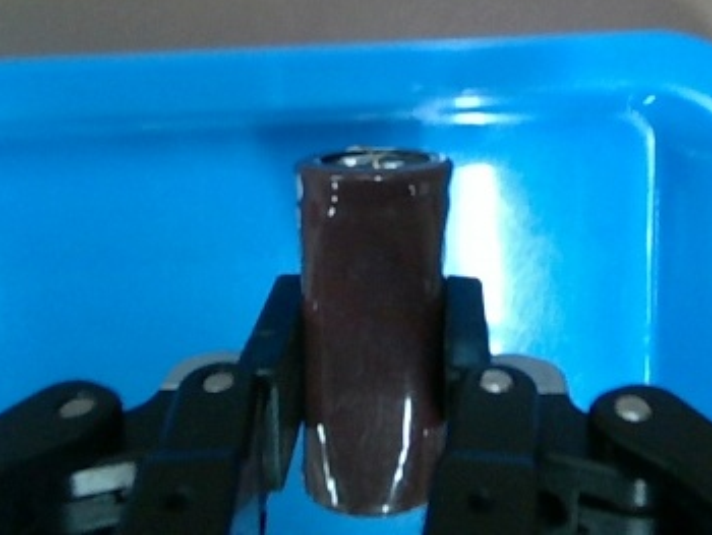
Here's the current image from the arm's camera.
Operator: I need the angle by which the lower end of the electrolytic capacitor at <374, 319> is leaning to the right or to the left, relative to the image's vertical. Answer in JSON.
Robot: {"direction": "left", "degrees": 2}
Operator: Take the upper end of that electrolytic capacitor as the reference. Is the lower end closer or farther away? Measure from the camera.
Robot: Farther away
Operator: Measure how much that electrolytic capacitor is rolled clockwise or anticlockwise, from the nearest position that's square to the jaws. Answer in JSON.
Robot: {"direction": "clockwise", "degrees": 3}
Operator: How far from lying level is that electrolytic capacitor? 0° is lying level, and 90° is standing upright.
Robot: 11 degrees
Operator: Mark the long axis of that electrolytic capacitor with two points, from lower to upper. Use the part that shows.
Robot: <367, 515> and <380, 148>
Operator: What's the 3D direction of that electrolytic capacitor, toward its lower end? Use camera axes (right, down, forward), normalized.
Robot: x=-0.03, y=0.97, z=0.22
